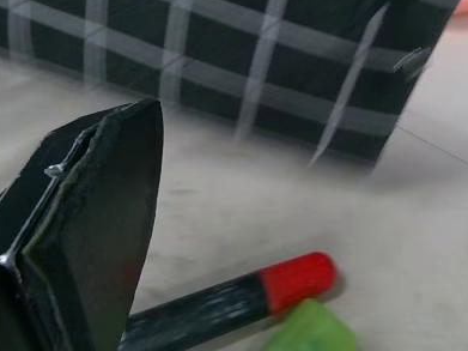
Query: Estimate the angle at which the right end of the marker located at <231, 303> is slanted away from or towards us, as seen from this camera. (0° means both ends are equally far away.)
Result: away from us by 7 degrees
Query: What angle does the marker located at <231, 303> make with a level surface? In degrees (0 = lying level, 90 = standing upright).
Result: 0 degrees
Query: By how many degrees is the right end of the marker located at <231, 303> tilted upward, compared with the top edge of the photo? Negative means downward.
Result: 18
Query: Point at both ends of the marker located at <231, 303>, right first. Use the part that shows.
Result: <335, 268> and <117, 340>
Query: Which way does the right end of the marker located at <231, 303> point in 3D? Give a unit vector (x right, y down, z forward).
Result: [0.96, -0.23, 0.17]
